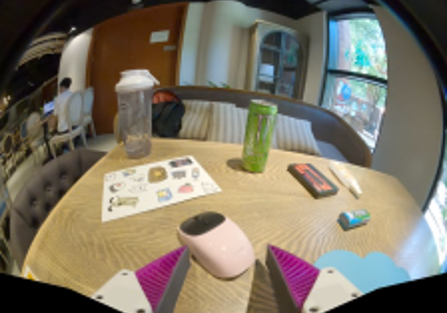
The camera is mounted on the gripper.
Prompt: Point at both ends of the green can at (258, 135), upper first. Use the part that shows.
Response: (264, 100) and (251, 170)

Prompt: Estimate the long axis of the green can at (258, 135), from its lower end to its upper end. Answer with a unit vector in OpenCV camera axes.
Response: (0.10, -0.90, -0.43)

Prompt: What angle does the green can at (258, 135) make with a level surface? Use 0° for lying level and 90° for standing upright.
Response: 89 degrees

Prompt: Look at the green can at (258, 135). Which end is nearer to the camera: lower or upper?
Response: upper

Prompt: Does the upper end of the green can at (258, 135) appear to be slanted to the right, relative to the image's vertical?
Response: yes

